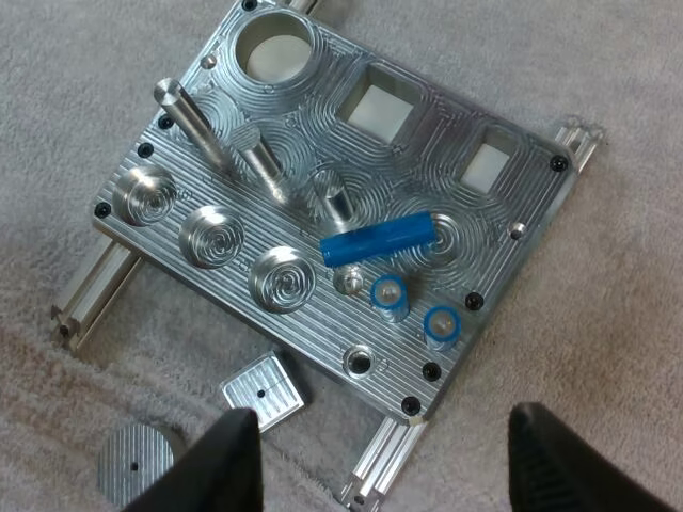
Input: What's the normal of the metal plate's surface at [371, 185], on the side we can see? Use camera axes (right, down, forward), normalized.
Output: [-0.14, -0.24, -0.96]
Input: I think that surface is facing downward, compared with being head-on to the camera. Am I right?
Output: No.
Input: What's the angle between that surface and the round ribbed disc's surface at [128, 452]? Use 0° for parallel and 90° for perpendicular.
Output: 3°.
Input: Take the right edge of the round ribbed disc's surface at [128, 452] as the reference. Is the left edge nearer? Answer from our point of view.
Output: No.
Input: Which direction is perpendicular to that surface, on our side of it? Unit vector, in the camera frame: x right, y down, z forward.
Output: [-0.13, -0.29, -0.95]
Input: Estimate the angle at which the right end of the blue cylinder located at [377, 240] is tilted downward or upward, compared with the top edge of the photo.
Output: Up by 16°.
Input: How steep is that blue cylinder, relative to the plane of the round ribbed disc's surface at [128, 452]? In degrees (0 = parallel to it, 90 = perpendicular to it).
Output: 2°.
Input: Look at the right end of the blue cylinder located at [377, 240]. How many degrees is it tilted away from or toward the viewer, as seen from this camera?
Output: Toward by 2°.
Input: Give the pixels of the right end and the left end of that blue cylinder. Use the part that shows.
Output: [434, 224] and [322, 256]
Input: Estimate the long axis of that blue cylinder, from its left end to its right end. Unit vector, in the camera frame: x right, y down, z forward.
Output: [0.96, -0.27, -0.10]
